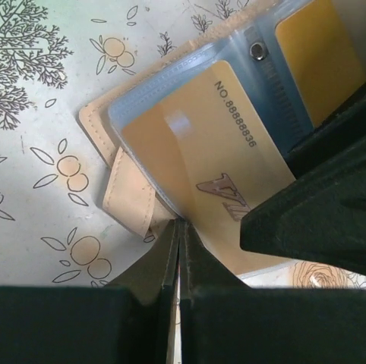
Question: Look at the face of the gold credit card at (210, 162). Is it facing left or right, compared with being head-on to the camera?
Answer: left

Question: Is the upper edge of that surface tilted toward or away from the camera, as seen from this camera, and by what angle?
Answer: 21° toward

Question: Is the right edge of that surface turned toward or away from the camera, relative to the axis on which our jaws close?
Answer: toward

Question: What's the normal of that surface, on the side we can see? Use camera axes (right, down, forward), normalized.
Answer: (-0.36, 0.39, -0.85)

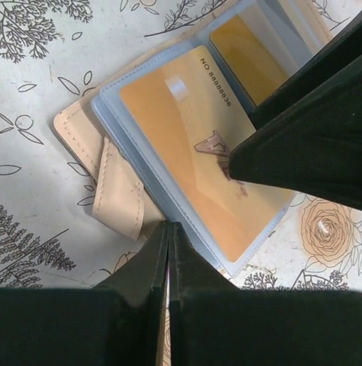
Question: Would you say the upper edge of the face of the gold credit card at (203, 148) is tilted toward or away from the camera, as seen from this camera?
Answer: away

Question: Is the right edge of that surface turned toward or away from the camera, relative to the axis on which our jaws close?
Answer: away

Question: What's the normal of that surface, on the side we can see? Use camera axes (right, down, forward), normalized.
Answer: (0.46, -0.12, -0.88)

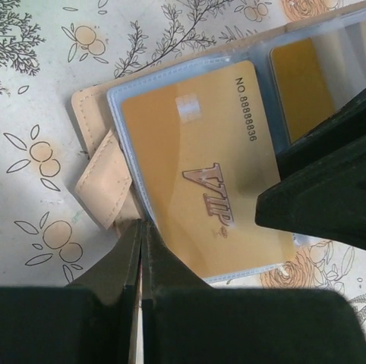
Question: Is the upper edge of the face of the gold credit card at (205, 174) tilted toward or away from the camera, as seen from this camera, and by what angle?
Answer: 10° toward

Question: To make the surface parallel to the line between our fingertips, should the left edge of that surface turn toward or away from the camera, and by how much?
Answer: turn it 7° toward the camera

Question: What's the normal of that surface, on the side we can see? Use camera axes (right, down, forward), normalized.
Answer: (-0.01, 0.19, -0.98)

